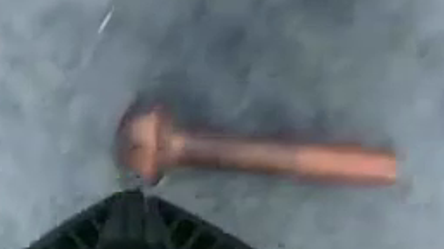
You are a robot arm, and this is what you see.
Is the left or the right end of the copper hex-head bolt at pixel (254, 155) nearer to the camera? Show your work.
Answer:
Ends: right (397, 171); left (116, 141)
Axis, left to right (right, down, forward): x=0.93, y=0.11, z=0.34
Result: left
